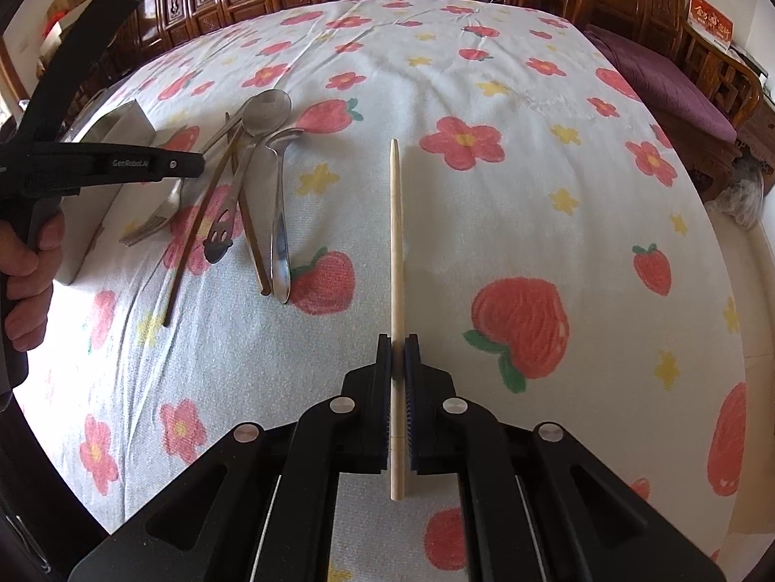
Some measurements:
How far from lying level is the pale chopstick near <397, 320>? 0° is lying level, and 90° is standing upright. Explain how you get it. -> Ends: lower <400, 500>; upper <395, 139>
Axis, upper to lower (right, down, forward): (0.00, 0.91, -0.41)
Up: (-0.09, -0.40, -0.91)
Result: 1°
